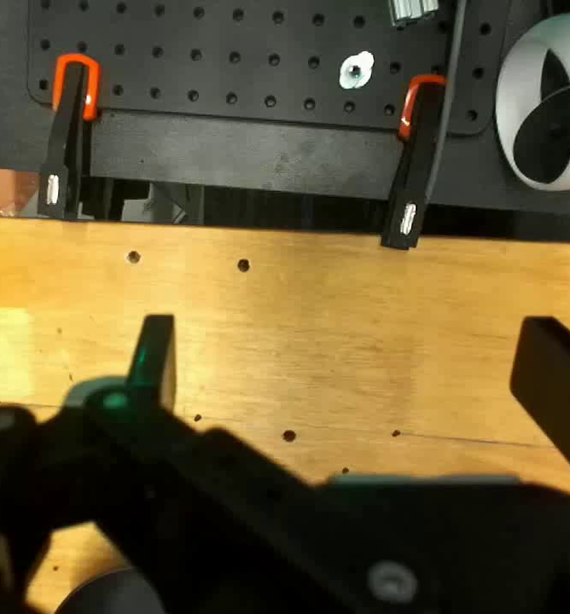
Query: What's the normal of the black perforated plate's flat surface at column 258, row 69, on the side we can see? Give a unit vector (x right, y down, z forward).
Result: (-0.04, 0.14, -0.99)
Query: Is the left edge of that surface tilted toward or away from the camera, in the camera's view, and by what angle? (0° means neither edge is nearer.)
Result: 5 degrees away
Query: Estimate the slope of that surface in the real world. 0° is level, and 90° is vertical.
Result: 2 degrees
